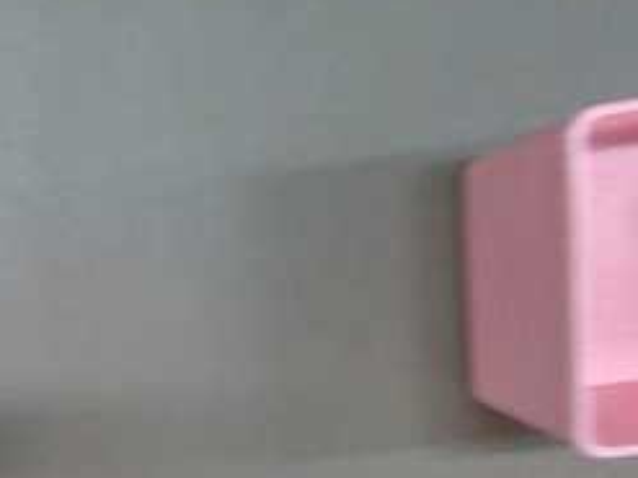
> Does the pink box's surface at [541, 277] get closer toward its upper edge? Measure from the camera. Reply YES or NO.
YES
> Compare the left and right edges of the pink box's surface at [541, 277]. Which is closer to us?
right
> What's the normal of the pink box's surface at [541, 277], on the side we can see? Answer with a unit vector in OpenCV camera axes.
(-0.94, 0.10, -0.31)
